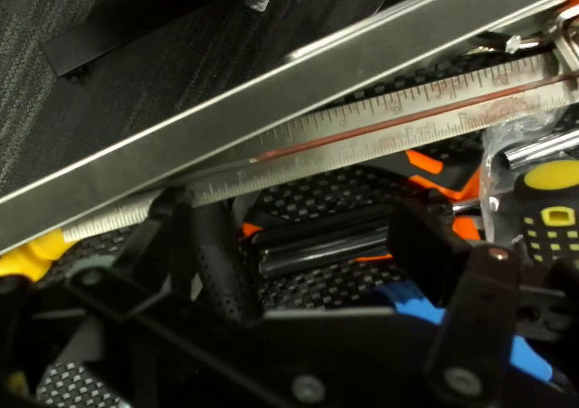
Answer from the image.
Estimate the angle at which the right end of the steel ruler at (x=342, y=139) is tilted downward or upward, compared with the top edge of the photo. 15° upward.
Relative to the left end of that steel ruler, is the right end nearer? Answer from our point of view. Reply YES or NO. NO
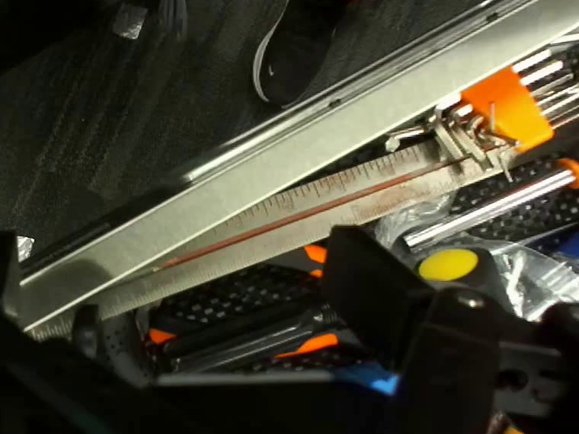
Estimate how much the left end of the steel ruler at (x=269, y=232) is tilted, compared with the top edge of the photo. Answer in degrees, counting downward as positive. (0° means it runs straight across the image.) 23
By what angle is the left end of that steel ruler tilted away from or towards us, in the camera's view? 27° towards us.
